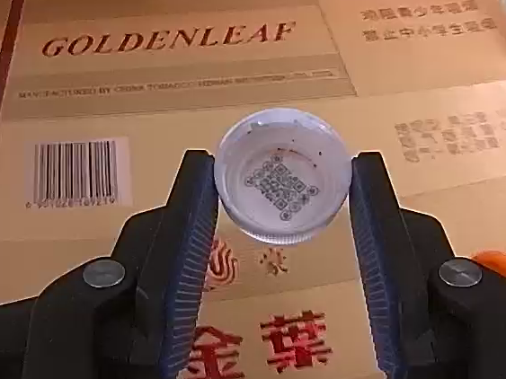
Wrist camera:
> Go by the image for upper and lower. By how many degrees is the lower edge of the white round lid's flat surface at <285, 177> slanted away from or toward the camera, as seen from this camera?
Toward by 3 deg.
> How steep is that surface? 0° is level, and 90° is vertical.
27 deg.
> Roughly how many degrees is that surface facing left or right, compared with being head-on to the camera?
Right by 3 deg.
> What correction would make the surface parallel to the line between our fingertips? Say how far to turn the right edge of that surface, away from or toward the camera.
Turn it toward the camera by 3 deg.
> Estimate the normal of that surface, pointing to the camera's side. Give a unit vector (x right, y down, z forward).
(0.00, -0.02, -1.00)
